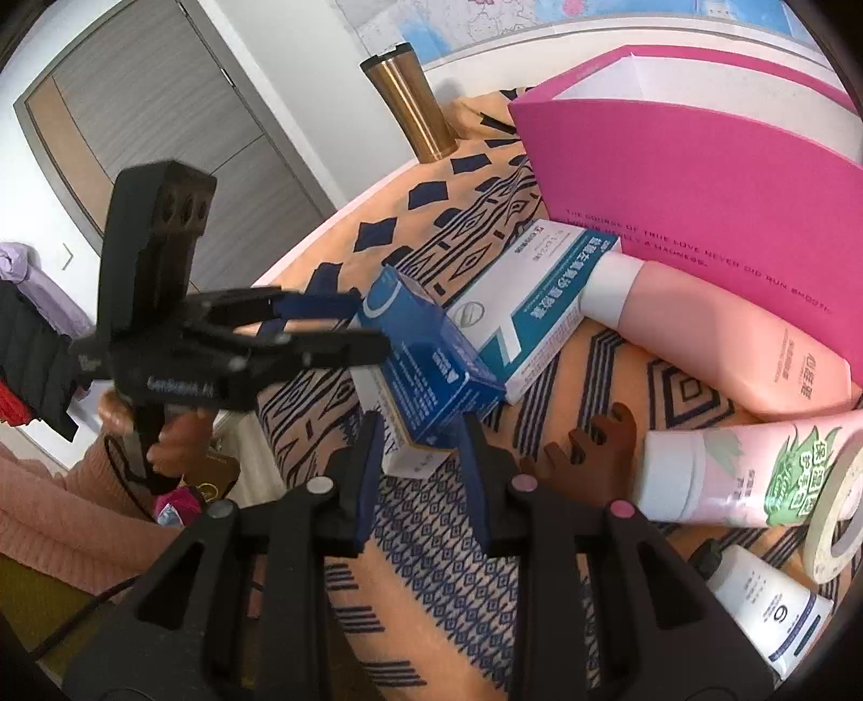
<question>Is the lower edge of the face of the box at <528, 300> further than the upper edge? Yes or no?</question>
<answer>No.</answer>
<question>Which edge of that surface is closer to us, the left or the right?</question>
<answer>Right.</answer>
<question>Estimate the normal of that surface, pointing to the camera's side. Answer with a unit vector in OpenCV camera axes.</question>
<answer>[-0.43, -0.57, -0.69]</answer>
